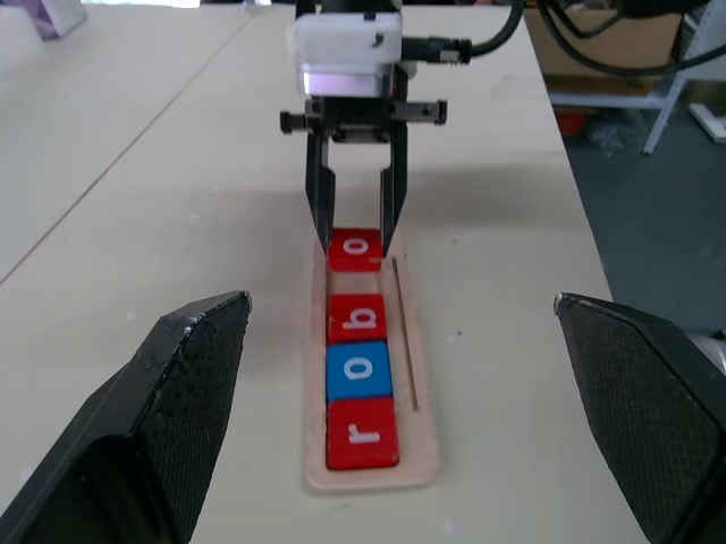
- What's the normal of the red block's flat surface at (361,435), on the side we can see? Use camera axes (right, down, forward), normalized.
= [-0.04, -0.68, -0.73]
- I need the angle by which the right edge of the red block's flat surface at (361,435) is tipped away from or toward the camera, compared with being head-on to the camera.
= Toward by 2 degrees
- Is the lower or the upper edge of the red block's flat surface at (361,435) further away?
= Upper
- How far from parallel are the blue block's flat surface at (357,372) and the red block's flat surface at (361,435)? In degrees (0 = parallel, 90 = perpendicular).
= 1 degree
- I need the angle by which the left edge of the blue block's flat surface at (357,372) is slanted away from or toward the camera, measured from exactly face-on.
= Away by 3 degrees
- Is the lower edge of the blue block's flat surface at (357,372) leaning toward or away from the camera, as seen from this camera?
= Toward
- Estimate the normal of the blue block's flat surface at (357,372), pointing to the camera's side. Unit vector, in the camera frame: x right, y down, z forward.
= [-0.04, -0.69, -0.72]
